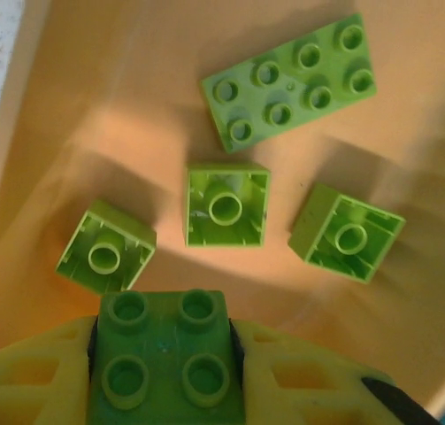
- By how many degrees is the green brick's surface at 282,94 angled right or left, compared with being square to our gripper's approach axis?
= Right by 1°
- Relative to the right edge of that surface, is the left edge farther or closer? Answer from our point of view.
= Closer
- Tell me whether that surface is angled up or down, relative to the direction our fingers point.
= Up
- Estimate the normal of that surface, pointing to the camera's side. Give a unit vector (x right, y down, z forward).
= x=0.17, y=0.28, z=-0.95
